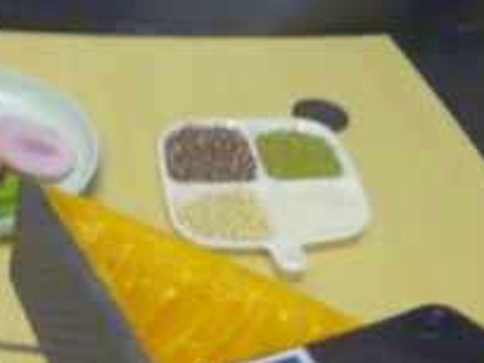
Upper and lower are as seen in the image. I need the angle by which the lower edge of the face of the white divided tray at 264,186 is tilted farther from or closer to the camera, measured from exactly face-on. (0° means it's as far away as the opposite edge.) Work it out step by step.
Normal (right, down, forward): x=0.23, y=-0.69, z=-0.69
Result: closer to the camera by 45°
